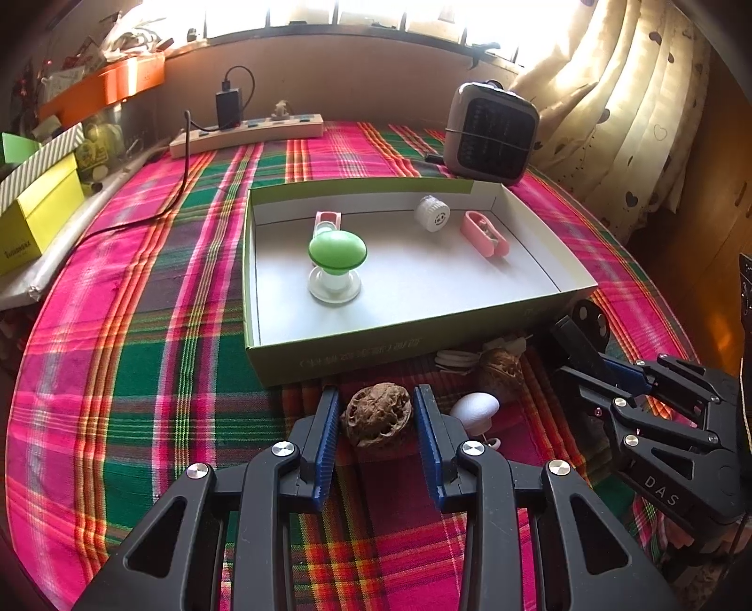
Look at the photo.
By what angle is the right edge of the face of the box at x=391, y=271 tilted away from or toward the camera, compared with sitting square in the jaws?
7° away from the camera
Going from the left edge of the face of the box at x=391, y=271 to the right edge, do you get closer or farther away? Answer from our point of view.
farther away
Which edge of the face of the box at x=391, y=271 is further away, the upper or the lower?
the upper edge
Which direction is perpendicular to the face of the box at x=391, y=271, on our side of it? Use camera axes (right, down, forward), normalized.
[0.13, -0.64, -0.76]
